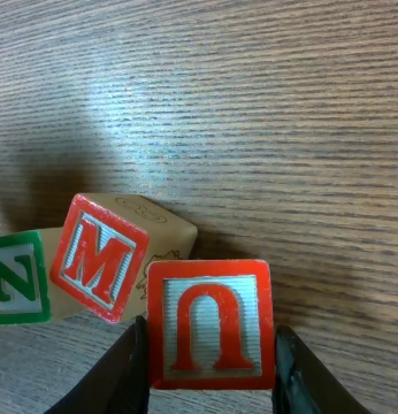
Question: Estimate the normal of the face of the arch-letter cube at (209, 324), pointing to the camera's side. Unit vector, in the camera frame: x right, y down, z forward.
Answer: (-0.08, -0.20, -0.98)

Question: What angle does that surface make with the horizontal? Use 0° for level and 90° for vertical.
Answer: 24 degrees

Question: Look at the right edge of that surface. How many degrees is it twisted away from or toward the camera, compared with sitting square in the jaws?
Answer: 2 degrees toward

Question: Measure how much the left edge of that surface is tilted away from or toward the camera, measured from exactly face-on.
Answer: 3 degrees away

